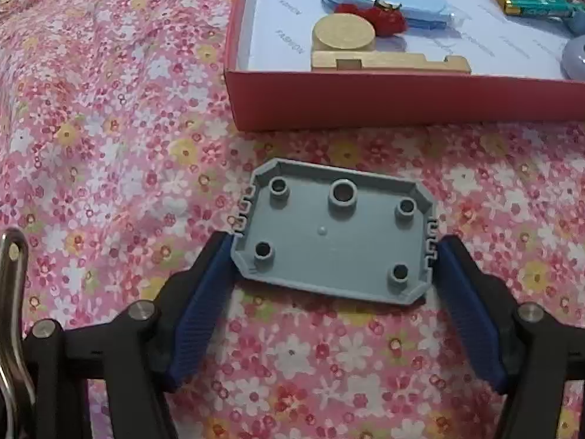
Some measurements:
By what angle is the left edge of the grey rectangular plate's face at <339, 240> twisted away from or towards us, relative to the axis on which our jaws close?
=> 0 degrees.
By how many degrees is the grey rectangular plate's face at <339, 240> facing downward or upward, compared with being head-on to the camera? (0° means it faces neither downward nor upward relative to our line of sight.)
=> 17 degrees upward.
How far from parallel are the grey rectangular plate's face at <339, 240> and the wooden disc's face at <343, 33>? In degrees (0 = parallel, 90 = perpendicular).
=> 3 degrees.
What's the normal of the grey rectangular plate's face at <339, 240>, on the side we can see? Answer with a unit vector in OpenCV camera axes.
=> (-0.09, -0.34, -0.94)
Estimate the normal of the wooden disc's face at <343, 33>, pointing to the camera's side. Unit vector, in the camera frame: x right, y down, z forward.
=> (-0.05, -0.39, -0.92)
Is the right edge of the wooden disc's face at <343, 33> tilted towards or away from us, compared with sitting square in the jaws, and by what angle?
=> 2 degrees away from us.
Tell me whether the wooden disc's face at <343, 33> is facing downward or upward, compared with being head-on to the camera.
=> Upward.
